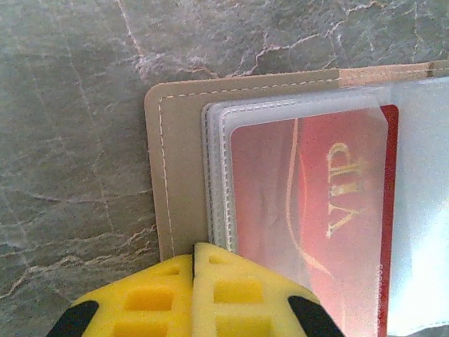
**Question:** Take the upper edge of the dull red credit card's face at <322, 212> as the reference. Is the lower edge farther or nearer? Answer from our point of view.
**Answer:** farther

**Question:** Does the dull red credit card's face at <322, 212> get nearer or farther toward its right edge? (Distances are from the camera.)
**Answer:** farther

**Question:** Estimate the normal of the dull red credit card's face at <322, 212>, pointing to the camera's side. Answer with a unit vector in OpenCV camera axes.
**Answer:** x=0.39, y=0.23, z=-0.89

